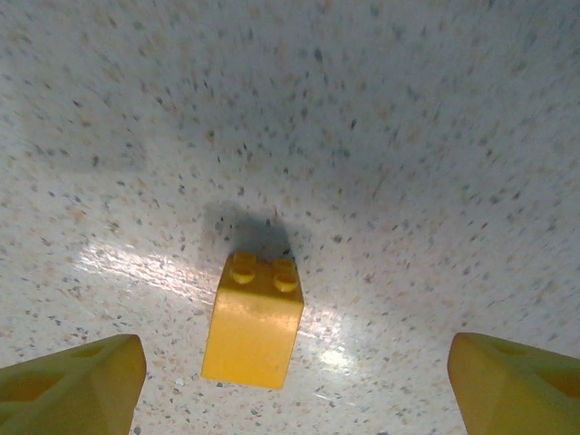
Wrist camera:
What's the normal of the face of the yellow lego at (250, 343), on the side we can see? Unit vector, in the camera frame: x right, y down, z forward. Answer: [0.07, 0.26, -0.96]
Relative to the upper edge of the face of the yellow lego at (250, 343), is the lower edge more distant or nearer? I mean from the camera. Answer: More distant
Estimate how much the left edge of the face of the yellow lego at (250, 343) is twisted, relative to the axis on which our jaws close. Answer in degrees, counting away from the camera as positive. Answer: -5
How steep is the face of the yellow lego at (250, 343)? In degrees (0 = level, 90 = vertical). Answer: 1°
